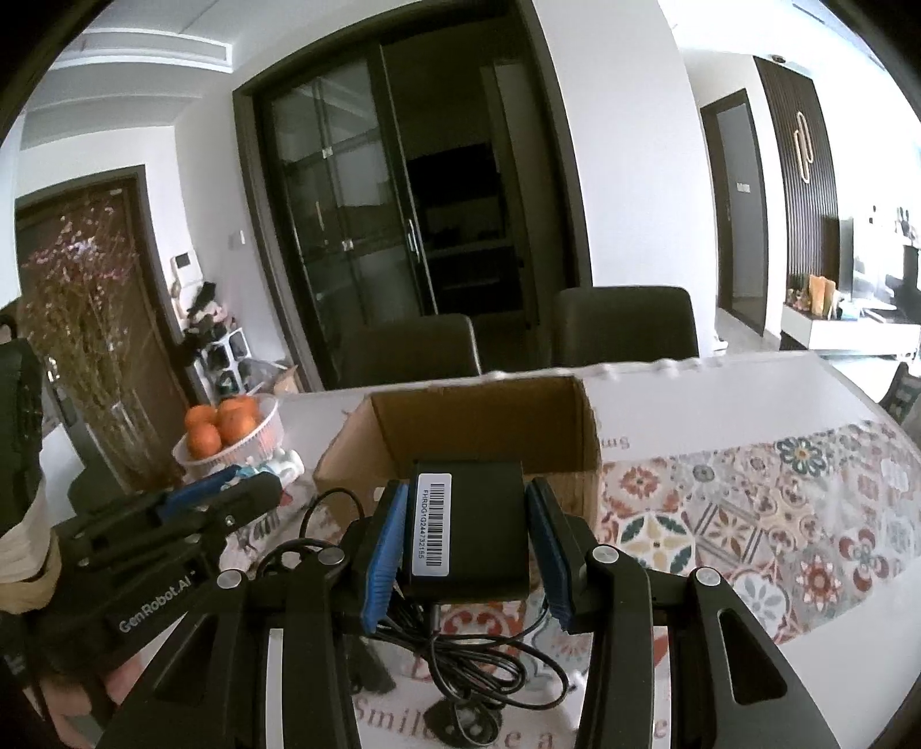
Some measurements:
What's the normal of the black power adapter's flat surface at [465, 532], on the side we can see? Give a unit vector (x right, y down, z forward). [-0.04, -0.66, -0.75]
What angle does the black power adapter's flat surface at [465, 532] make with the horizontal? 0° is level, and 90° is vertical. 25 degrees.
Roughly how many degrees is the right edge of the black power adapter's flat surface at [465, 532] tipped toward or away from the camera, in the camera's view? 2 degrees toward.
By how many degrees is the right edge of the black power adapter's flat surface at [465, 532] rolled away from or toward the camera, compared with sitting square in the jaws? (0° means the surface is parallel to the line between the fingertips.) 2 degrees toward.
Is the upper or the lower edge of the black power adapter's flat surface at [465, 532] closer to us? Lower.
